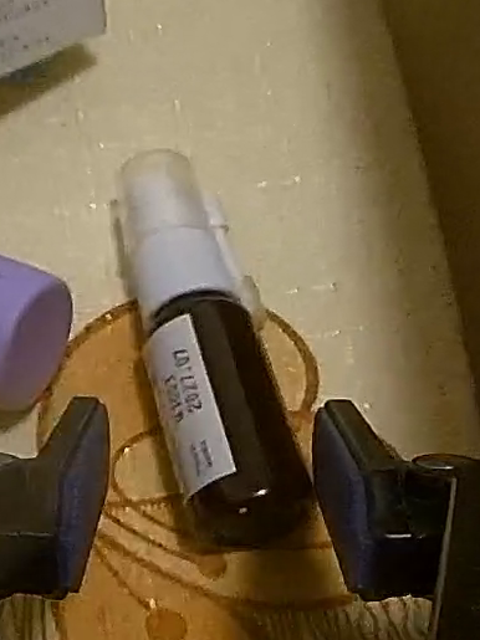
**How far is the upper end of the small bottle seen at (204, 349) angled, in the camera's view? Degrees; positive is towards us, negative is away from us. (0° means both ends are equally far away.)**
-35

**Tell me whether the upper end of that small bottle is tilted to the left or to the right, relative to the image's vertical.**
Left.

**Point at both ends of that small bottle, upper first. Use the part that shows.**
(144, 153) and (265, 543)

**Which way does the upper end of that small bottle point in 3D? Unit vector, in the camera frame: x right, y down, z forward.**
(-0.27, -0.78, 0.56)

